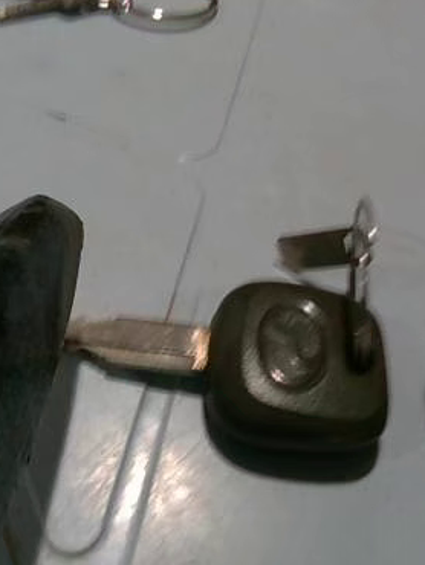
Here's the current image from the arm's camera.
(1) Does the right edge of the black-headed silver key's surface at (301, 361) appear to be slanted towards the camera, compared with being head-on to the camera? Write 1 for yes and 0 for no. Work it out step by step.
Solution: Normal (right, down, forward): x=0.07, y=-0.59, z=-0.80
Result: 0
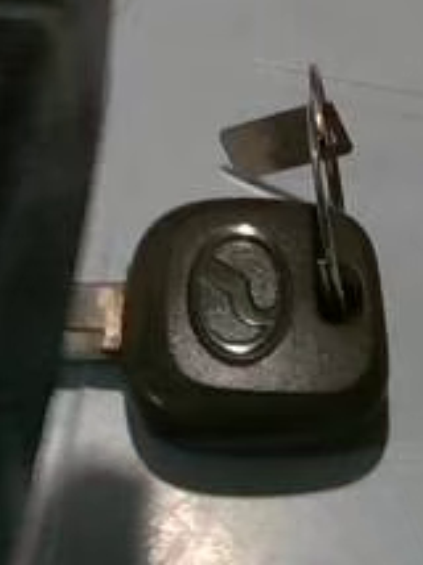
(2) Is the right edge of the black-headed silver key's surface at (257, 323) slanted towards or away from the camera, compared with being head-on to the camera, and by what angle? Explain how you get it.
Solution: Normal (right, down, forward): x=-0.05, y=-0.51, z=-0.86
Result: 1 degree towards.
